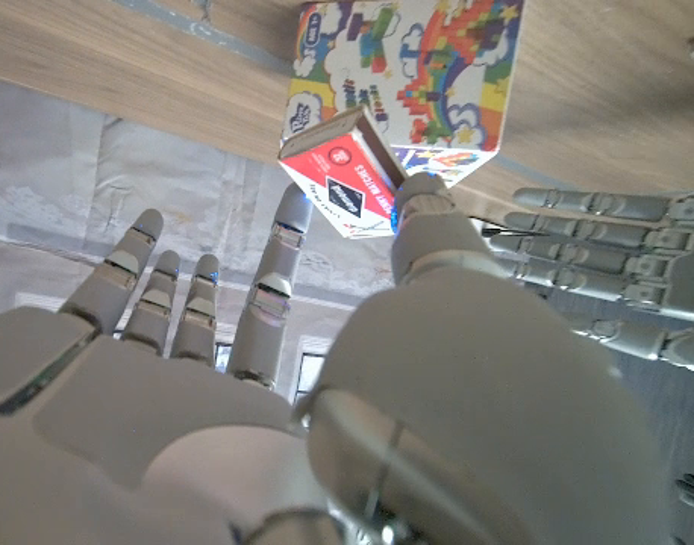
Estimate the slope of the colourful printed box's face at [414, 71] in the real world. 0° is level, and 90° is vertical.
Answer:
89°
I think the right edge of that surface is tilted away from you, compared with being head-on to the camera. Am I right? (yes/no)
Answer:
yes
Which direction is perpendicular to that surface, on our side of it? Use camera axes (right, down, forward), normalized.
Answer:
(0.08, -0.03, -1.00)
